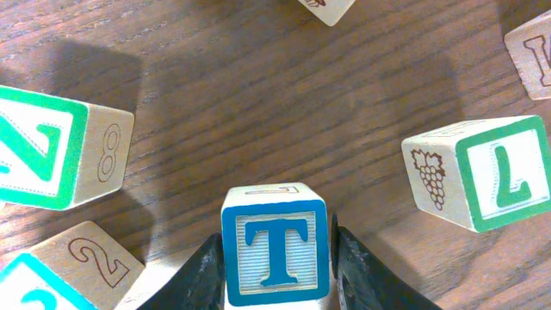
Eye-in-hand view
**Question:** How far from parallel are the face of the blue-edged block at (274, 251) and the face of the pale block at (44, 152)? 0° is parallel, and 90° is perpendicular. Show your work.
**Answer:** Normal (right, down, forward): x=0.09, y=0.01, z=-1.00
Other normal: x=0.11, y=0.06, z=-0.99
Result: 3°.

